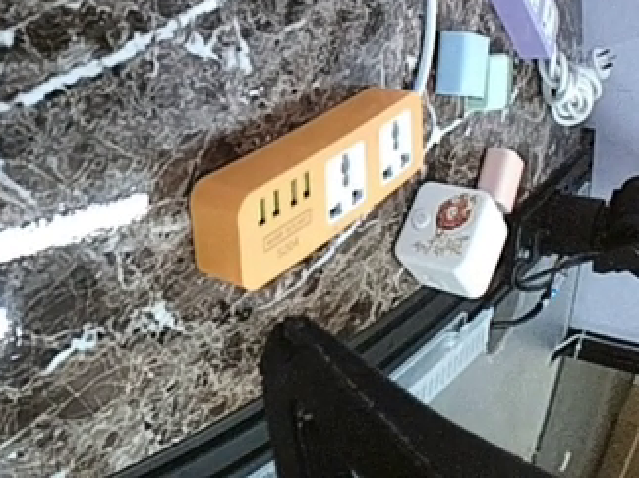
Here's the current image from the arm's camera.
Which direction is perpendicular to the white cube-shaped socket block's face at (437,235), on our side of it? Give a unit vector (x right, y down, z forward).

(-0.44, -0.39, -0.81)

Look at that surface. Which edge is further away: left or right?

left

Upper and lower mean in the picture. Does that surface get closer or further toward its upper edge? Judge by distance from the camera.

further

